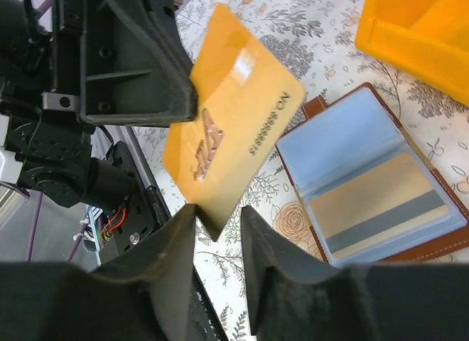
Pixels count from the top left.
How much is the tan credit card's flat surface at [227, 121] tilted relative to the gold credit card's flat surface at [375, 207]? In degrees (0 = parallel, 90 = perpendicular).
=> 32 degrees.
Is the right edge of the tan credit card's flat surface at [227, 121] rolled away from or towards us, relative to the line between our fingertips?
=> Towards.
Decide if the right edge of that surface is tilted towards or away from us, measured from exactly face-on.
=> Towards.
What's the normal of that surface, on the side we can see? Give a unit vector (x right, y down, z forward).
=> (-0.75, 0.15, -0.64)
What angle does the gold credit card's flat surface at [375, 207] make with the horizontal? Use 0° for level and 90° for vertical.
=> 1 degree.
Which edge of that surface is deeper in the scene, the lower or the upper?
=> Upper.
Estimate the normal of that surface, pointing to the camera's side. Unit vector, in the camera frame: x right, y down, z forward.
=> (-0.55, -0.36, -0.76)
